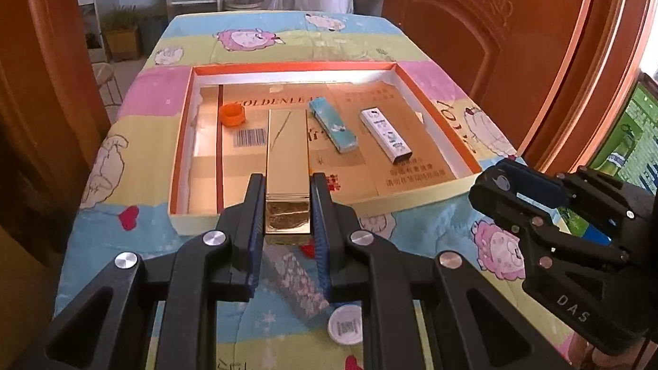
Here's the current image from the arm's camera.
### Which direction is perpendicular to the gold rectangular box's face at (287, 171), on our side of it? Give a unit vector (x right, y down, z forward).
(0.06, -0.35, -0.94)

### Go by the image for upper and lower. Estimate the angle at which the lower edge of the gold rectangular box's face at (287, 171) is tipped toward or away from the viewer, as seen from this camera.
23 degrees toward

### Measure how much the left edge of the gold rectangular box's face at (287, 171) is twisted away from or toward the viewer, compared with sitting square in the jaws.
4 degrees away

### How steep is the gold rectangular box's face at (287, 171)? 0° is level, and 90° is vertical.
19 degrees

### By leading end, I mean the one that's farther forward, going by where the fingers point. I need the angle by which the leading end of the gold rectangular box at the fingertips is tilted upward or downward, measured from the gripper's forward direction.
39 degrees up

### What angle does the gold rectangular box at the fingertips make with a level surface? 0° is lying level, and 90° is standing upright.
17 degrees

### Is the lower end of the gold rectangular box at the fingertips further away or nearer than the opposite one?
nearer

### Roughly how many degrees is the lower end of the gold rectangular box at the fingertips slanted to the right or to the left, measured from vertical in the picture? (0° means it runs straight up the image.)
0 degrees

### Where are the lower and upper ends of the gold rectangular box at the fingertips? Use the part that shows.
(287, 244) and (286, 108)

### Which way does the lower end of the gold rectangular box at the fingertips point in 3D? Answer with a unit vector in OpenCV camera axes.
(0.07, 0.93, -0.35)

